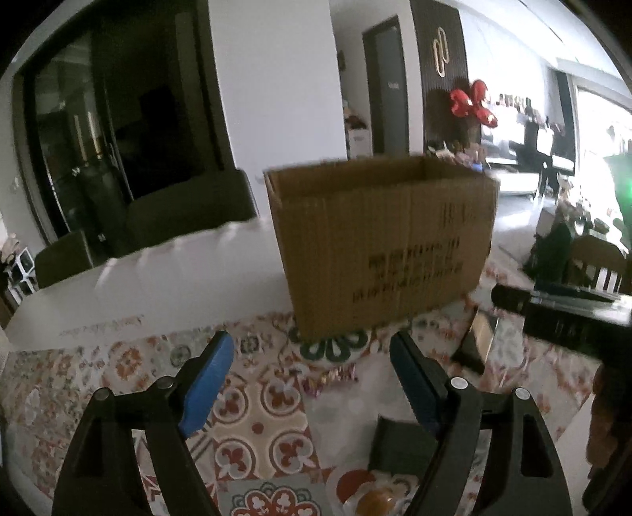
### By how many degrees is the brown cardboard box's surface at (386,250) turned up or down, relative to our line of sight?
33° down.

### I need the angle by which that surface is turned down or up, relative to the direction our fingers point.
19° down.

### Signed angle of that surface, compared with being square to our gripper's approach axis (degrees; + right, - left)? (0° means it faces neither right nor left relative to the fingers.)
12

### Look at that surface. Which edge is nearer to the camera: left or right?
Left.

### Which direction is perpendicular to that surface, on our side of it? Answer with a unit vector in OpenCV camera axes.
[0.22, 0.52, -0.83]

